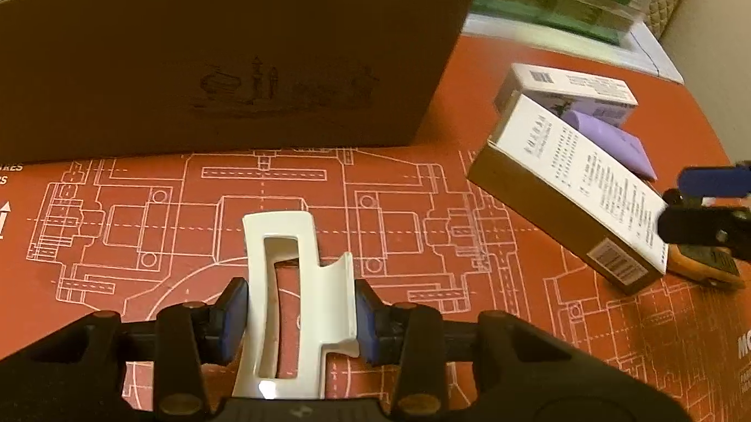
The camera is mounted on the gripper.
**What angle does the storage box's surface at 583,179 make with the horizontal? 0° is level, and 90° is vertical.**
1 degree

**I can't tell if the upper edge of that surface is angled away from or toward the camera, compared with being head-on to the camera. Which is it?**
away

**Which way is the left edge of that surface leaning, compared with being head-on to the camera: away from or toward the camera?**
toward

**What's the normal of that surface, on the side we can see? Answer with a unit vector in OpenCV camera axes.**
[0.20, -0.48, -0.85]

